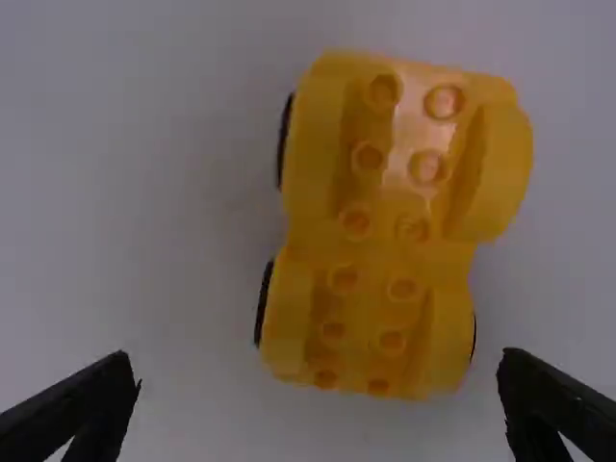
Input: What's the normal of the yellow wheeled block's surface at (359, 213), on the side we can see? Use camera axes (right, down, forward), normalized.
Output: [-0.01, 0.23, -0.97]
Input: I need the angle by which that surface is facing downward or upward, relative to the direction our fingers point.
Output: 12° up
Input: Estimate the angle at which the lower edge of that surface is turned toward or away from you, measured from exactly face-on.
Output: 11° away
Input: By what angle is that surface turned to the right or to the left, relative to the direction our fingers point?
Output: 1° right
